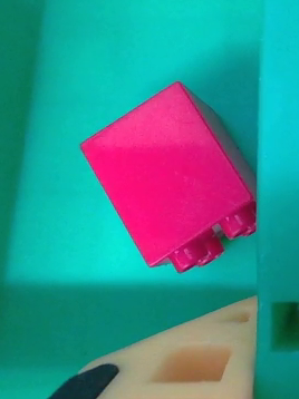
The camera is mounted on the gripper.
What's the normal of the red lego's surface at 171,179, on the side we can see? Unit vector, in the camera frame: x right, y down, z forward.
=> x=-0.40, y=-0.06, z=-0.91
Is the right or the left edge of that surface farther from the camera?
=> the left edge
